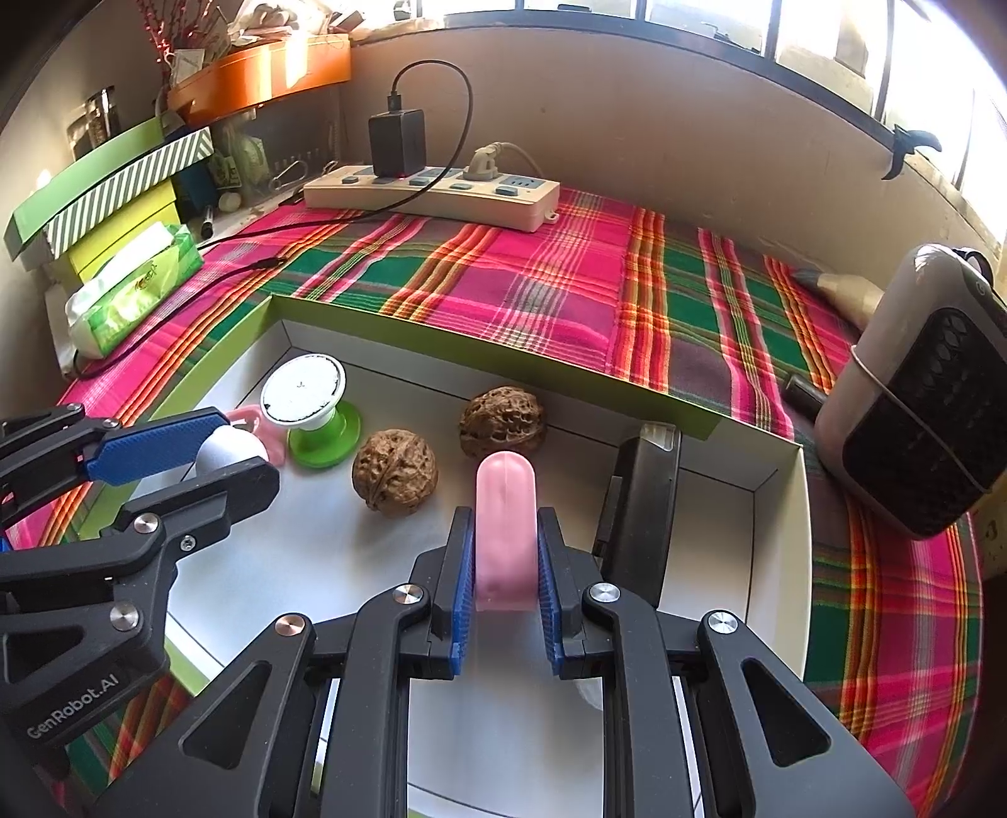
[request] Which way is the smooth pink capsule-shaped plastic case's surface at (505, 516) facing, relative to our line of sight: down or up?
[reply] up
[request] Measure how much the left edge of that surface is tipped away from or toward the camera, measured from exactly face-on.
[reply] 0 degrees
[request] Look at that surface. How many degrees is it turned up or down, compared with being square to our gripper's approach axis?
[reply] 45 degrees up
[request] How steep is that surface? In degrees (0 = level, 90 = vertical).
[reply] 8 degrees
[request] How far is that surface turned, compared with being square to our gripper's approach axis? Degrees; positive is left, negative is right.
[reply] 1
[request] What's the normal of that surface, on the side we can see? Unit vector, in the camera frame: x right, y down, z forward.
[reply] (0.00, -0.53, -0.85)
